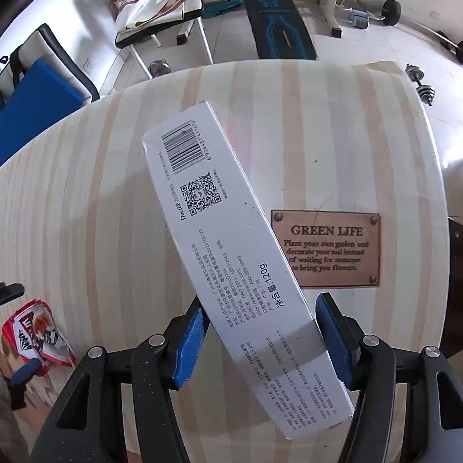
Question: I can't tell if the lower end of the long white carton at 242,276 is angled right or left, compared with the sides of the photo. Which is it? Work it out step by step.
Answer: Ends: lower 322,431; upper 177,111
Result: right

